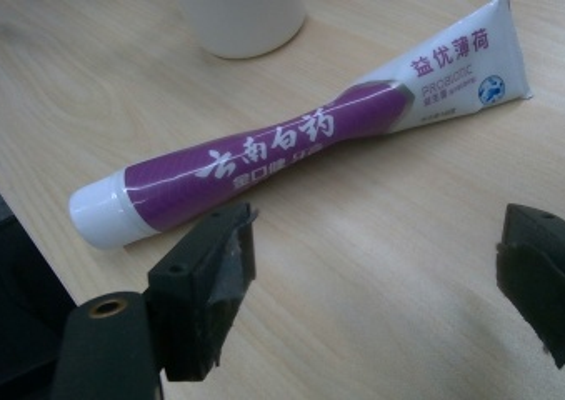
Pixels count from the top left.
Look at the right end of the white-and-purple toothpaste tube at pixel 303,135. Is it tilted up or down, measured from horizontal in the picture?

Up.

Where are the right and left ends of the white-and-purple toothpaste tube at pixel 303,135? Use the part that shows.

520,44 and 78,230

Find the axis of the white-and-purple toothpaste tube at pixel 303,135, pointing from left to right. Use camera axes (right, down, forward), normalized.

x=0.91, y=-0.40, z=-0.07

